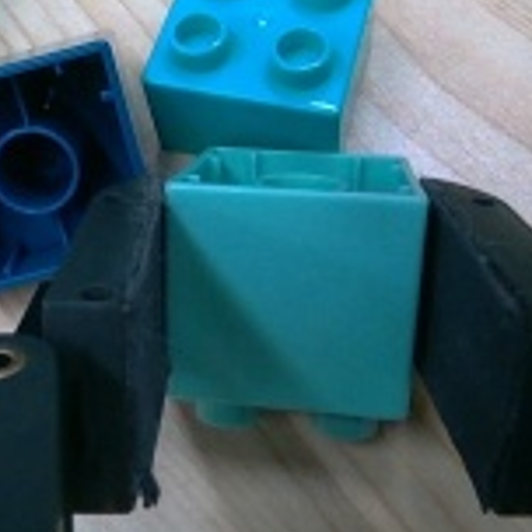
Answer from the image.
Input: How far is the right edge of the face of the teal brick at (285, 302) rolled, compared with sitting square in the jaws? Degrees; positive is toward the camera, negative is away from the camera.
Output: 7
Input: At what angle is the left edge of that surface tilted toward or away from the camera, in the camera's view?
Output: away by 3°
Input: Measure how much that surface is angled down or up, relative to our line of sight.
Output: down by 21°
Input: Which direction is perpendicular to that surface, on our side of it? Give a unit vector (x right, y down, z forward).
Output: (-0.08, 0.31, -0.95)
